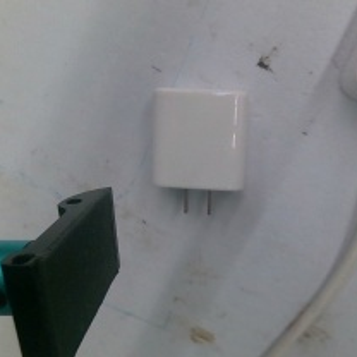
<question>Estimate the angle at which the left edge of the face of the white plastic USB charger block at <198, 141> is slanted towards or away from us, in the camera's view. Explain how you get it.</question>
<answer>Normal (right, down, forward): (-0.17, 0.11, -0.98)
Result: Away by 7°</answer>
